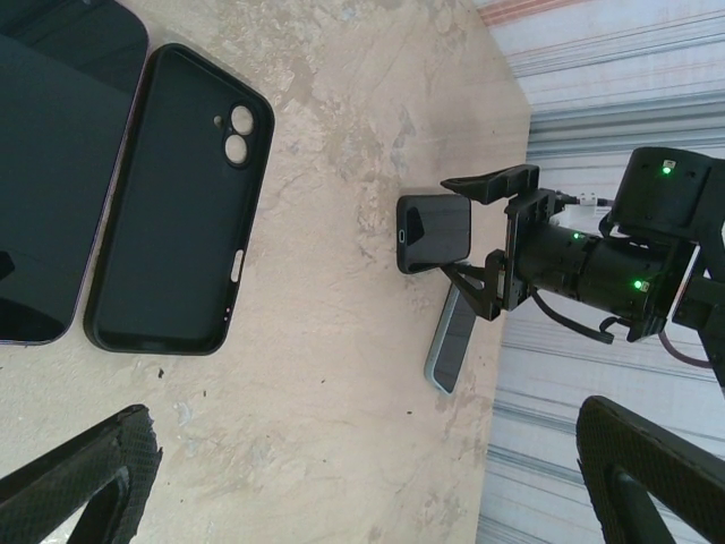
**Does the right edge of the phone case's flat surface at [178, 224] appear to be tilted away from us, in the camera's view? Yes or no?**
yes

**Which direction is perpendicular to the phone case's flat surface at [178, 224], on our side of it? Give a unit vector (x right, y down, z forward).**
(0.83, 0.09, -0.55)

